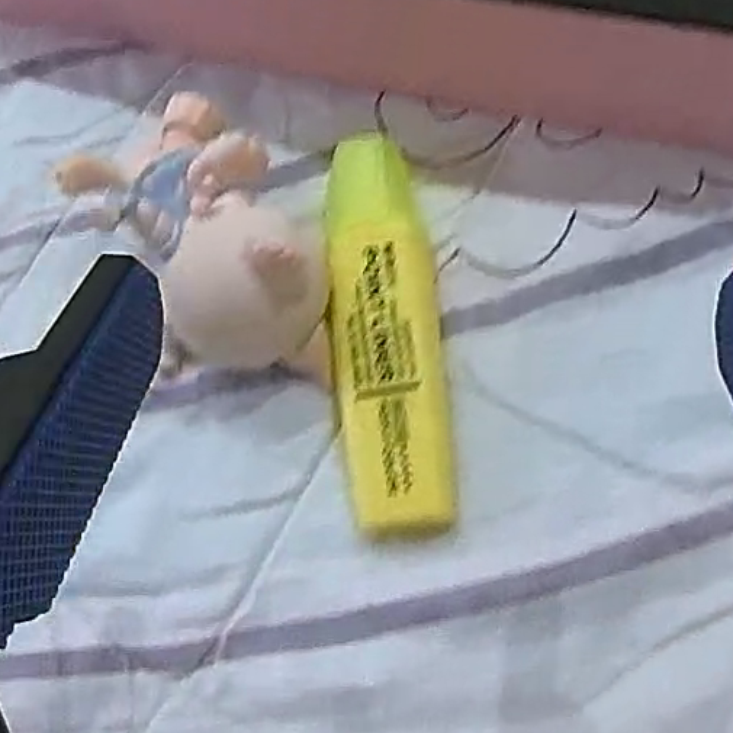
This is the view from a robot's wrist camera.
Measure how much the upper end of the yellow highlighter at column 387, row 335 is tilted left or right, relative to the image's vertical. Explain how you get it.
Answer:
Ends: upper column 371, row 134; lower column 405, row 535
Result: 5 degrees left
